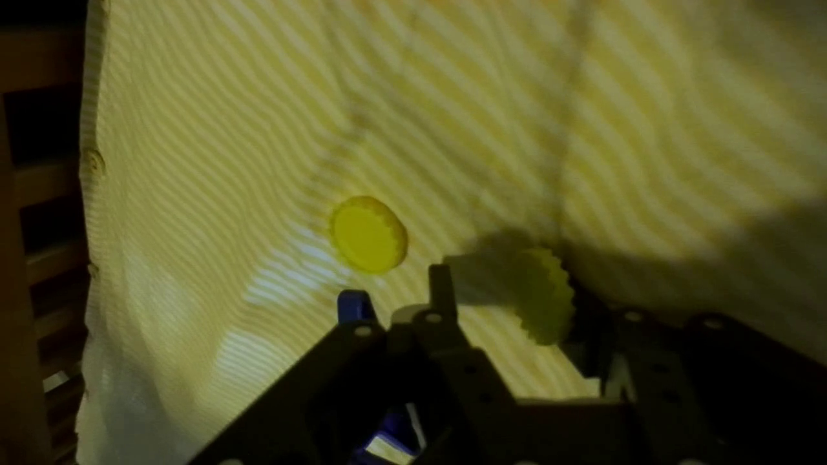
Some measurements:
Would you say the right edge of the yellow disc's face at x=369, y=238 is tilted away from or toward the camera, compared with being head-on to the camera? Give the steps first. Normal (right, down, forward): x=-0.53, y=0.42, z=-0.74
Result: toward the camera
